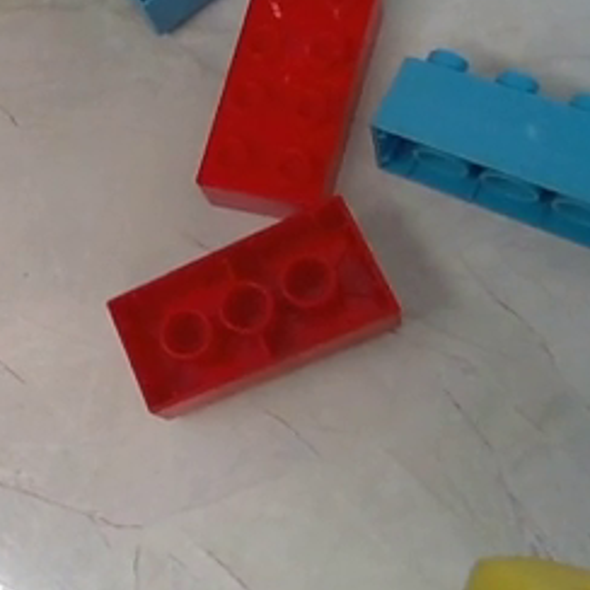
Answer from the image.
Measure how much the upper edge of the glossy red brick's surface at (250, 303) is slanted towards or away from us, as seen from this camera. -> 13° away from us.
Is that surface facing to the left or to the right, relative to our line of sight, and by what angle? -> 9° to the left.
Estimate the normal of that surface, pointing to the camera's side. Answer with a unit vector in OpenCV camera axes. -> (-0.12, -0.22, -0.97)
